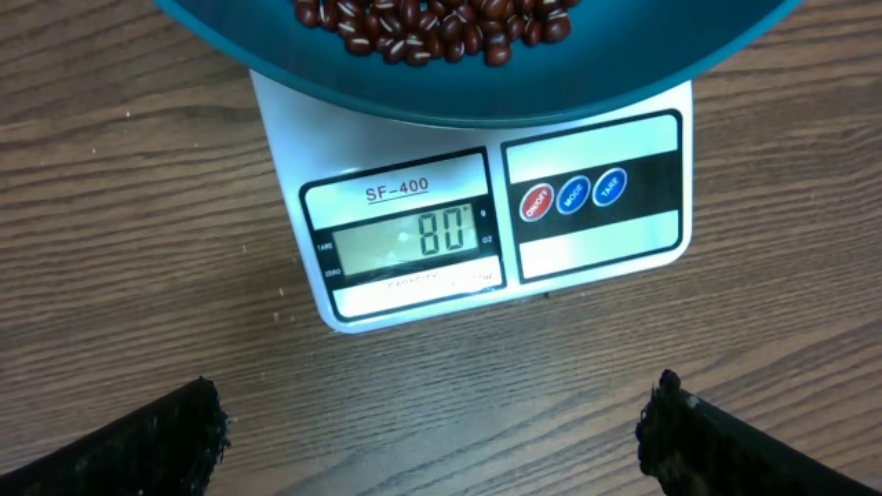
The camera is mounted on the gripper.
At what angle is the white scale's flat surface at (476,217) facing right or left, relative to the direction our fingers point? 6 deg right
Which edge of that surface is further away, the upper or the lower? the lower edge
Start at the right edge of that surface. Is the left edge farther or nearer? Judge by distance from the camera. nearer
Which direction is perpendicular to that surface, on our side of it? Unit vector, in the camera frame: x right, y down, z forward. x=0.09, y=0.30, z=-0.95
